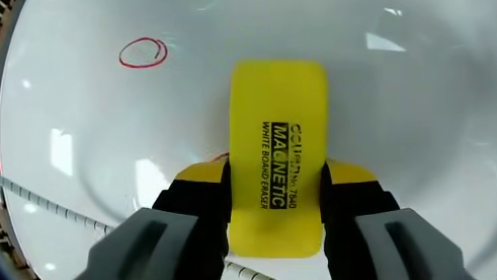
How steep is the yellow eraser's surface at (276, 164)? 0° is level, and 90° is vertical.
5°
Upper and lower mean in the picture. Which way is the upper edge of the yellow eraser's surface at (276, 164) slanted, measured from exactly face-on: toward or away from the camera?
toward
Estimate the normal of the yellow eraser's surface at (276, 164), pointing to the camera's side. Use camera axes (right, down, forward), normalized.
x=-0.12, y=0.12, z=-0.99
